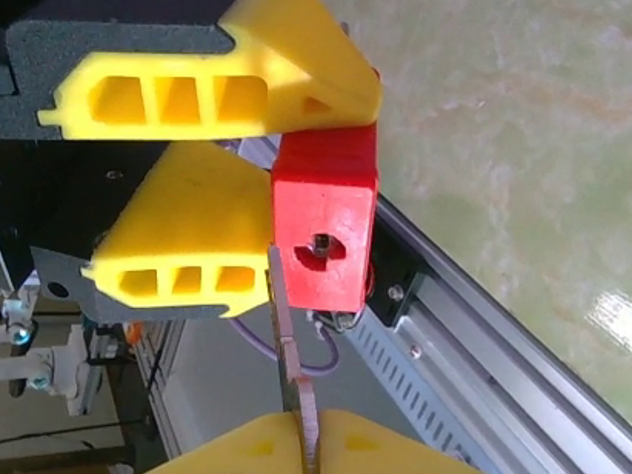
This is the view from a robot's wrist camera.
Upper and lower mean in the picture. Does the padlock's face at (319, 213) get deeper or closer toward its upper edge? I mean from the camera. closer
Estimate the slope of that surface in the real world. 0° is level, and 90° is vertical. 61°
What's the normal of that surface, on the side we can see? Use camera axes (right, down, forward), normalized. x=-0.13, y=0.65, z=-0.75
